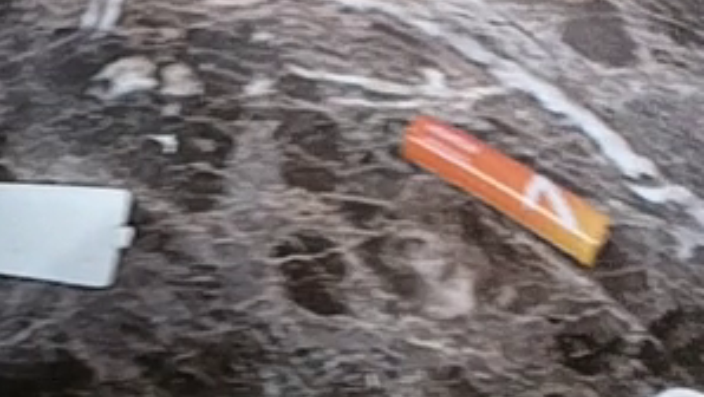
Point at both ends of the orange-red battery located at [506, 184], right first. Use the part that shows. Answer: [603, 244] and [406, 131]
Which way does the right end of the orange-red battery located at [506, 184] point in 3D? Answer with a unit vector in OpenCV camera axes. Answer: [0.83, 0.43, -0.37]
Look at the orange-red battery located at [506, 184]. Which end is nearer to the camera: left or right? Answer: The right end.
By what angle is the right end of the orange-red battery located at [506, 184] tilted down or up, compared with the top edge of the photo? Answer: 30° down.
